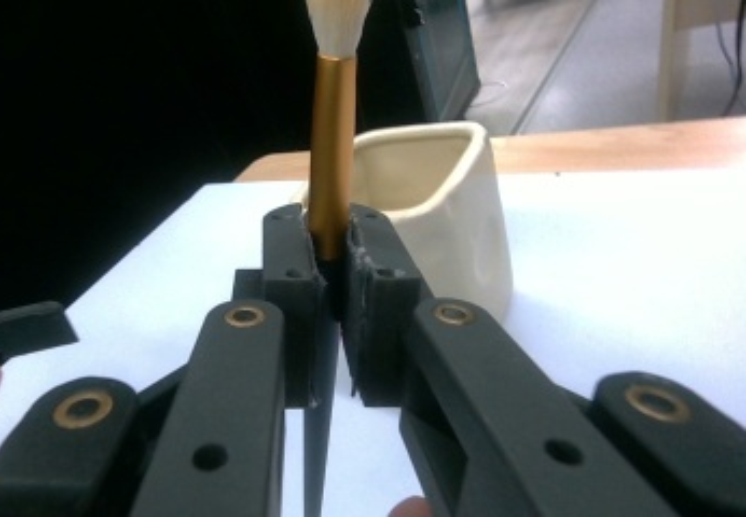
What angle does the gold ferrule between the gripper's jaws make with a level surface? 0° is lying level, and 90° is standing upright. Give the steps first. Ends: lower (326,259); upper (337,57)
Axis, upper to lower (right, down, forward): x=-0.08, y=0.94, z=0.32
Up: x=-0.28, y=-0.76, z=-0.59
Result: 62 degrees
